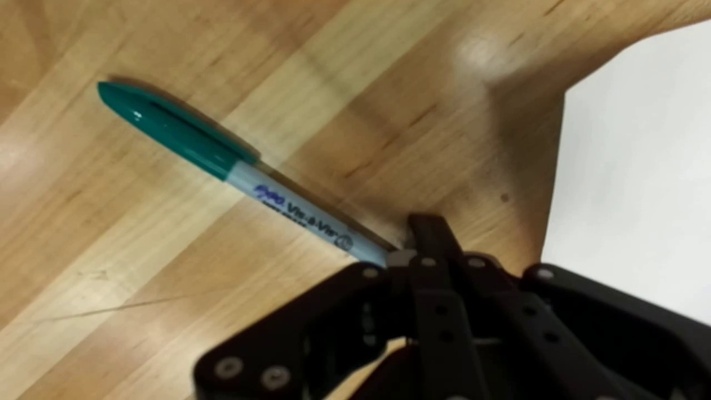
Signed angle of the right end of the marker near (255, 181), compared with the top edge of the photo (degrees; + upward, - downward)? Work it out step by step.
Ends: right (384, 265); left (101, 79)
Result: -33
